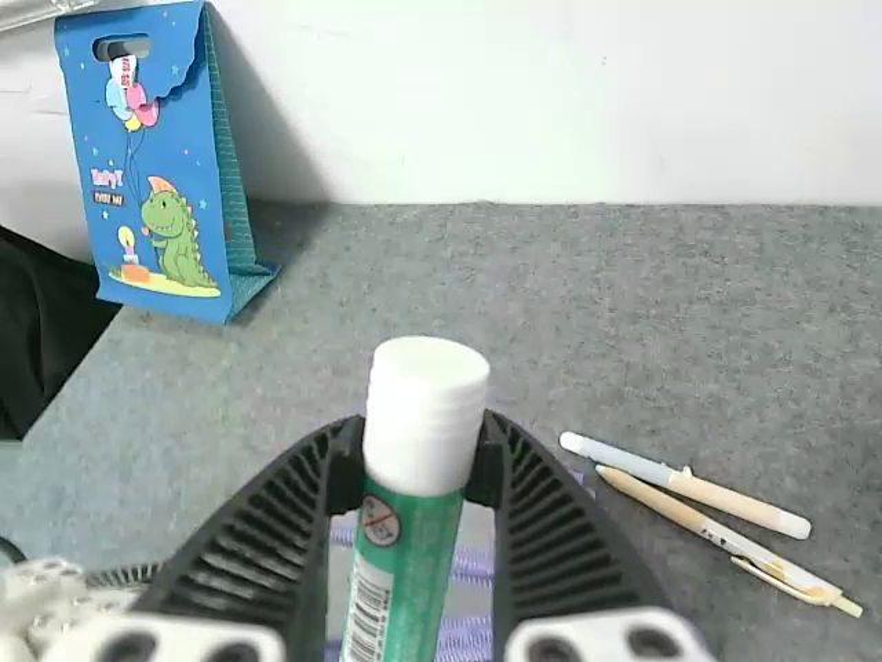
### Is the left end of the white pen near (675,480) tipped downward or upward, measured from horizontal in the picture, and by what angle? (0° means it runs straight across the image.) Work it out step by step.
Ends: left (560,436); right (809,532)
Result: 21° up

